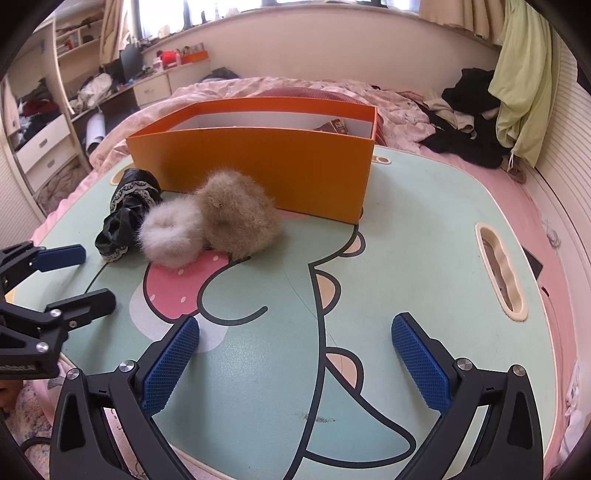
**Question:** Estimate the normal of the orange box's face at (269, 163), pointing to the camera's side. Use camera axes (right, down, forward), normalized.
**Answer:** (-0.31, 0.70, -0.65)

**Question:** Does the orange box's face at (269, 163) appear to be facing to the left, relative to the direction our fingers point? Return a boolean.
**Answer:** True

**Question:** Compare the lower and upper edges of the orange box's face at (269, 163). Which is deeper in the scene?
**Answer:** Lower.

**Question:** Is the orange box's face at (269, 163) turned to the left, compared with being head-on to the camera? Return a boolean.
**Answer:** True

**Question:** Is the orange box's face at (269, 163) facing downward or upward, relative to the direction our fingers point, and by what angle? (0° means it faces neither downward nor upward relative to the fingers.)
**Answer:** Down by 35°.

